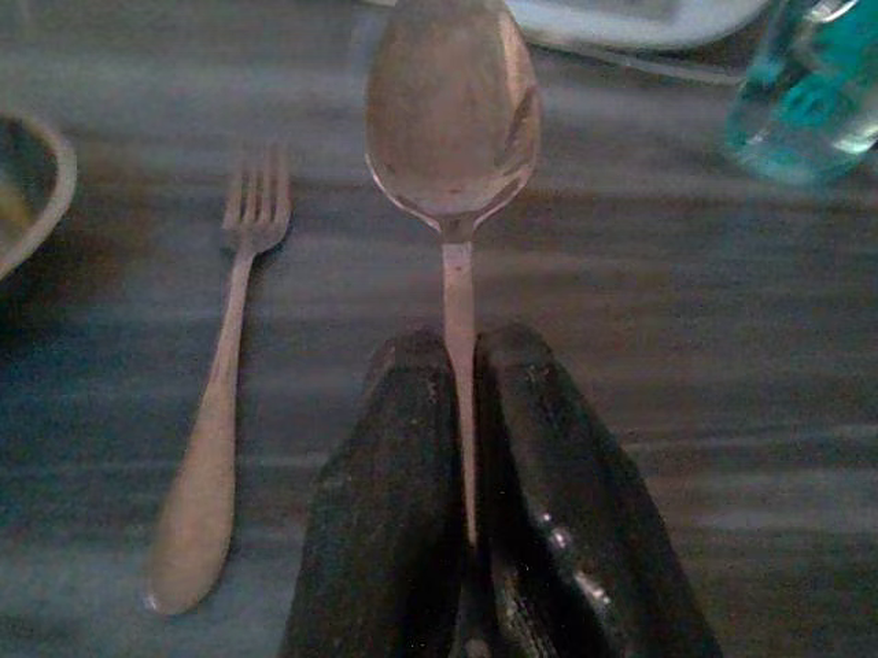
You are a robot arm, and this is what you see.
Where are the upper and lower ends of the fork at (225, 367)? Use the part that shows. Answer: (269, 146) and (175, 616)
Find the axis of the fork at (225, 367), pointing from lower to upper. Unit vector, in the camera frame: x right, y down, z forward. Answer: (-0.12, -0.72, 0.69)
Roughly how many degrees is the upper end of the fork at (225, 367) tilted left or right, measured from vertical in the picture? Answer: Right by 11 degrees.
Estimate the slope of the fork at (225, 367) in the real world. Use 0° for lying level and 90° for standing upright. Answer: 0 degrees.
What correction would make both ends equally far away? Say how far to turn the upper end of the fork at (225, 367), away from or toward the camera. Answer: Turn it toward the camera by 47 degrees.
